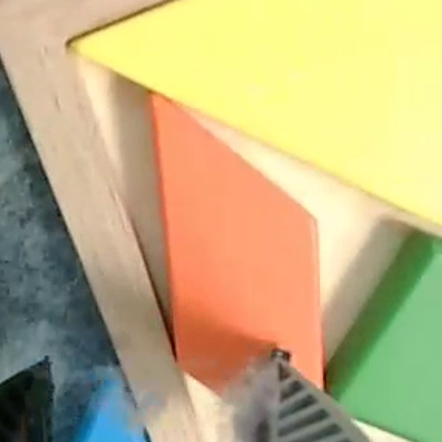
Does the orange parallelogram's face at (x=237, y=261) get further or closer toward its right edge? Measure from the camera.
further
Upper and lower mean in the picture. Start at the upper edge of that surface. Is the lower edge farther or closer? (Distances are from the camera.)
farther
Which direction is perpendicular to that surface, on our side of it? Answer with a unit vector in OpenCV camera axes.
[0.14, 0.26, -0.96]
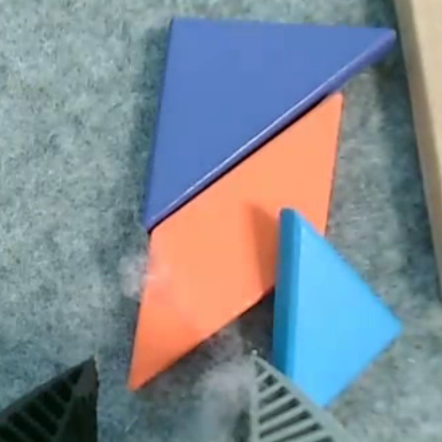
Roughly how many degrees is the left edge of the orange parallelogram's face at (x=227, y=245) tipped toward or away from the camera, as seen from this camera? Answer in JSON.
{"direction": "toward", "degrees": 2}
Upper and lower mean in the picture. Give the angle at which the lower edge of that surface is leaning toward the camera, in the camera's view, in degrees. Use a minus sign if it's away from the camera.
7
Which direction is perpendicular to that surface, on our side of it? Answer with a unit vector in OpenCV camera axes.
[0.02, -0.17, -0.99]
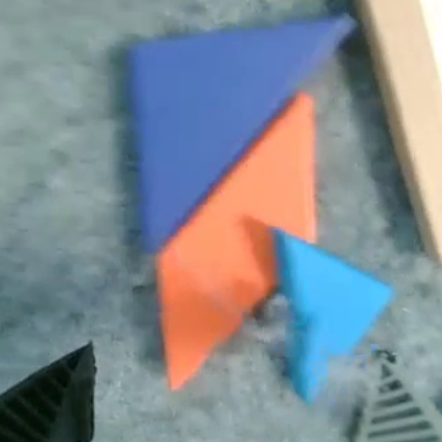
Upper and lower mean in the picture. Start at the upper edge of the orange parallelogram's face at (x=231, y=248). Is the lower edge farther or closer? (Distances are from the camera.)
farther
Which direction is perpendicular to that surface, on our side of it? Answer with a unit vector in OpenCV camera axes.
[0.03, 0.16, -0.99]
